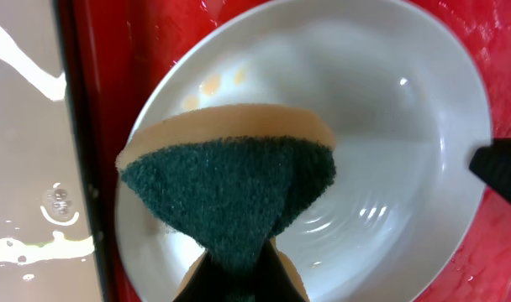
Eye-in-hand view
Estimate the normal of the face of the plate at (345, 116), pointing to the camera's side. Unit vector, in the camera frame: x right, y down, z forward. (0.24, 0.30, -0.92)
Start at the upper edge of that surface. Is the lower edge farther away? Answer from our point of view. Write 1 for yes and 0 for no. 1
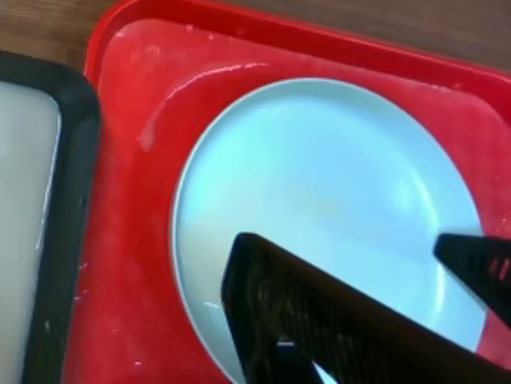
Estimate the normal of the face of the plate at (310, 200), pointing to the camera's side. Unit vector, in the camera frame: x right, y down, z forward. (0.55, 0.03, -0.83)
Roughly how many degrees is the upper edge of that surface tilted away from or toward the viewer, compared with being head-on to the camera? 2° toward
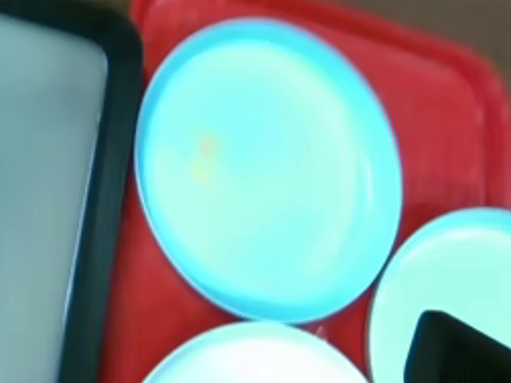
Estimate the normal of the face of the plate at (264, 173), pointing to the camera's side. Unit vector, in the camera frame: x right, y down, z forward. (0.50, -0.13, -0.86)
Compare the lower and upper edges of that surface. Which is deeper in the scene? upper
